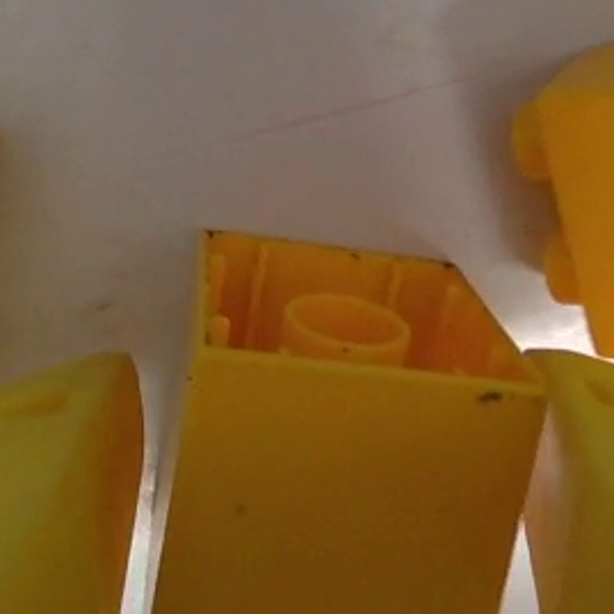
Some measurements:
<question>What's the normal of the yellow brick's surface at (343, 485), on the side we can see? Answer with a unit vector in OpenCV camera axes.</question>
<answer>[0.11, 0.41, -0.91]</answer>
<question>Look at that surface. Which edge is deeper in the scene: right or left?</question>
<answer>Right</answer>
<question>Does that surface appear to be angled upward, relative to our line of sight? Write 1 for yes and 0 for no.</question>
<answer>0</answer>
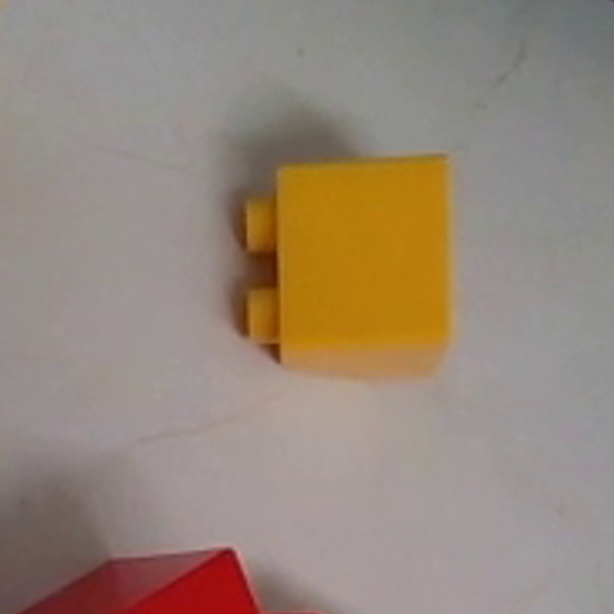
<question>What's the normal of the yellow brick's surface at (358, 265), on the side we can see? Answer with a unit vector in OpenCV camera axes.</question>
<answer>[-0.01, -0.21, -0.98]</answer>
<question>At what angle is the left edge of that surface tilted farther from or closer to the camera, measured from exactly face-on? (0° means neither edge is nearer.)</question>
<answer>2° closer</answer>
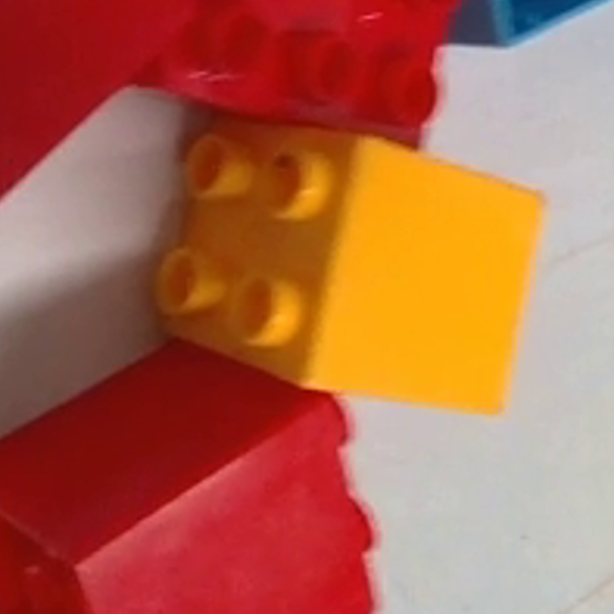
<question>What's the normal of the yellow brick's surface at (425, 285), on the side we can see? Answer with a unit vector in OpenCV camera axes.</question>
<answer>[0.66, 0.20, -0.73]</answer>
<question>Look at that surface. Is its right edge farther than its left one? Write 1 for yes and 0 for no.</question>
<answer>1</answer>
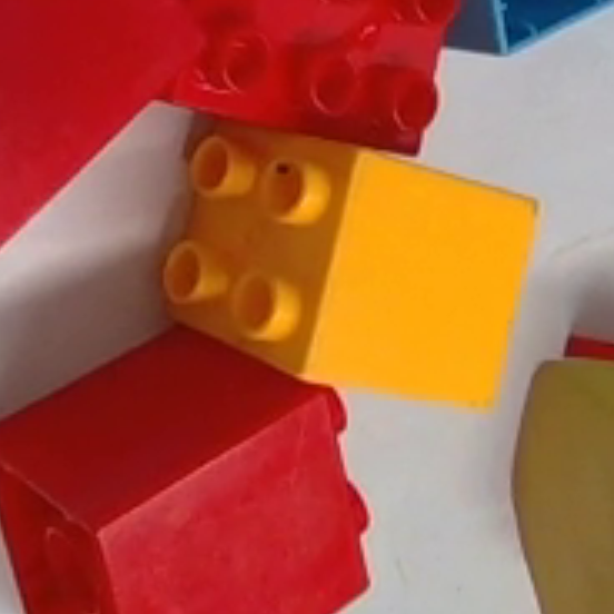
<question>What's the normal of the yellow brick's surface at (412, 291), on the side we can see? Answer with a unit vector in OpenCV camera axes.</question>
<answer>[0.65, 0.25, -0.72]</answer>
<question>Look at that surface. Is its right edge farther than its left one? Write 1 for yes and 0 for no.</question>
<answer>1</answer>
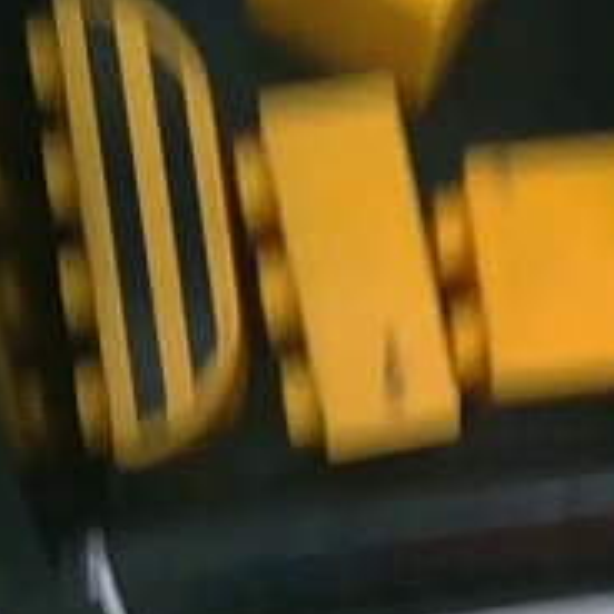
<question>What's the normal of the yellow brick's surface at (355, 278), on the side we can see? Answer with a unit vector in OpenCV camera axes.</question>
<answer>[-0.02, -0.21, -0.98]</answer>
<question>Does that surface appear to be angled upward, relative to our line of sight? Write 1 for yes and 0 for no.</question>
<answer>1</answer>
